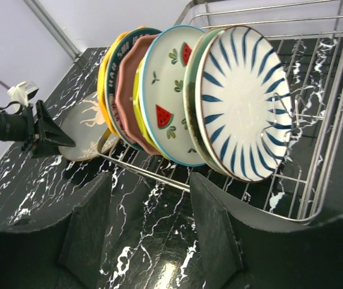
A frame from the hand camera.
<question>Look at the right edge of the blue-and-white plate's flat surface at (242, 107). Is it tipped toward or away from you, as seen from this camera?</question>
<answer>away</answer>
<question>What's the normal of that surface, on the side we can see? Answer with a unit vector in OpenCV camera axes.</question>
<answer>[0.62, -0.02, -0.78]</answer>
